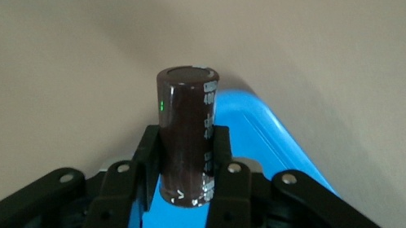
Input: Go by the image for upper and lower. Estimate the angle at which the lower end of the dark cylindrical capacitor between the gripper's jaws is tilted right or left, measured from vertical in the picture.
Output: 2° right
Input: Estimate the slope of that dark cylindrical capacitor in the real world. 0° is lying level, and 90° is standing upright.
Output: 4°
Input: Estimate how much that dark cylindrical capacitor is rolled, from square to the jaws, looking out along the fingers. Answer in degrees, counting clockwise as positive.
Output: -1
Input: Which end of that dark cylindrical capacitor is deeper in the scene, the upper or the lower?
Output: Lower
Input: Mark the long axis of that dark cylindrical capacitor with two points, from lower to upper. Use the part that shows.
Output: 190,206 and 184,66
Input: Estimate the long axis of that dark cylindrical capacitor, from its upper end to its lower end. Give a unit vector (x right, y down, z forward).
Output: x=0.03, y=0.93, z=0.37
